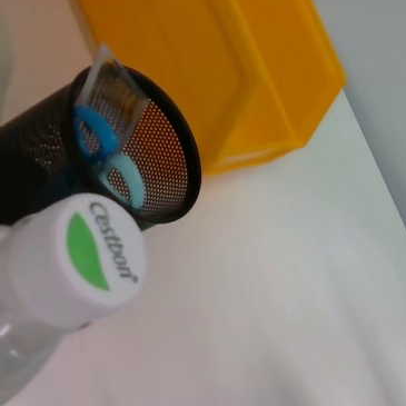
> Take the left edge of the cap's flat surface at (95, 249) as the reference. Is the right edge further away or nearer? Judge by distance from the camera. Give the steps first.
Normal (right, down, forward): (0.71, -0.35, -0.61)
Result: further away
